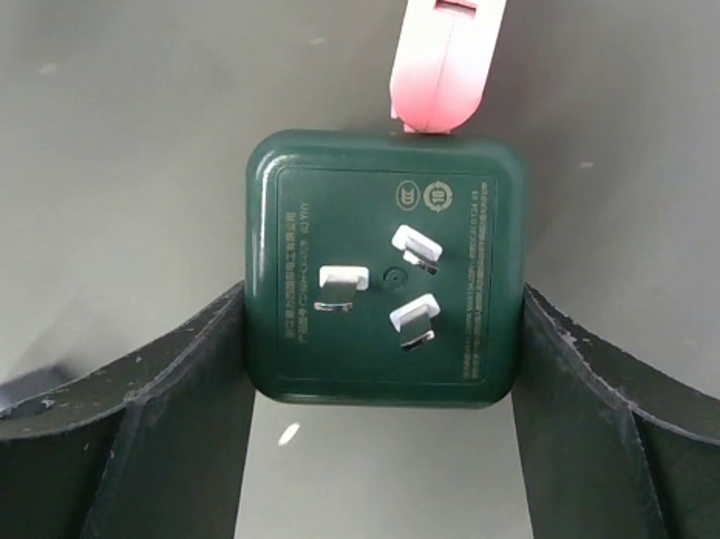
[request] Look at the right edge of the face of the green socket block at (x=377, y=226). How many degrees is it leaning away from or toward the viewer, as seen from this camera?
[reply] toward by 2 degrees
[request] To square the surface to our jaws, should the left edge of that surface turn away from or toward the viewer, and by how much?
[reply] turn it toward the viewer by 1 degree
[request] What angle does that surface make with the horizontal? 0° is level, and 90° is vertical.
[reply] 9 degrees
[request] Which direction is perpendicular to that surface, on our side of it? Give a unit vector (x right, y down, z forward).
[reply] (-0.07, 0.18, -0.98)
